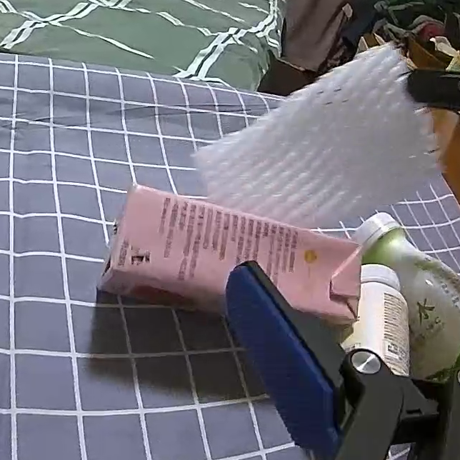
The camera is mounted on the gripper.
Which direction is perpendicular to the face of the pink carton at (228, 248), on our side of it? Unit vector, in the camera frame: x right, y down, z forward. x=0.32, y=-0.43, z=-0.84
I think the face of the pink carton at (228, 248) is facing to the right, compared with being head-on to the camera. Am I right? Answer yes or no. Yes
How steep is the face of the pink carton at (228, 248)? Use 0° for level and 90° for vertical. 19 degrees
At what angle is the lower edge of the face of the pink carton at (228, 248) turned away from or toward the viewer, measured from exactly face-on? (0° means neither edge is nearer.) Toward by 25 degrees
